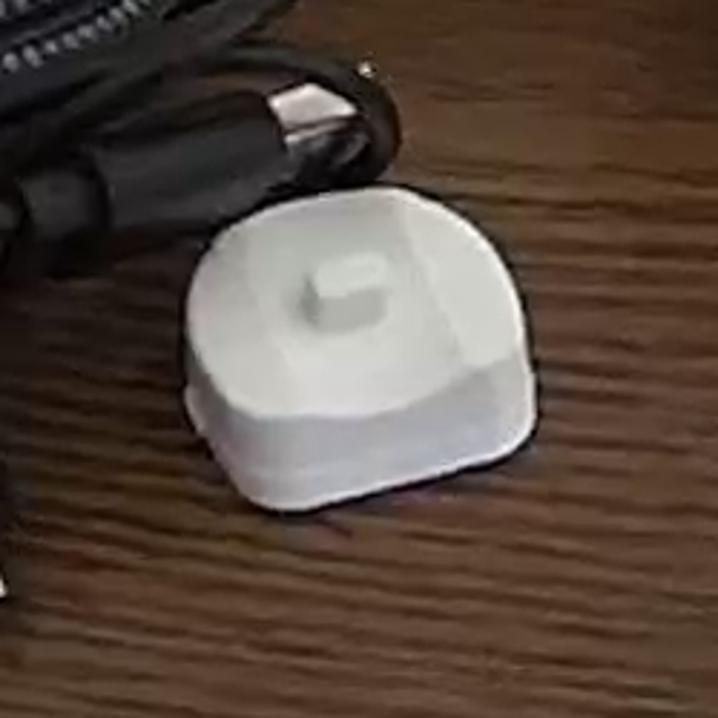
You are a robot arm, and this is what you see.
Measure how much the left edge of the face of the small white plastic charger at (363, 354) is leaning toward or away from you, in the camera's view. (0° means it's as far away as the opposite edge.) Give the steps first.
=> Normal (right, down, forward): x=0.03, y=-0.59, z=-0.81
Result: 2 degrees toward me.
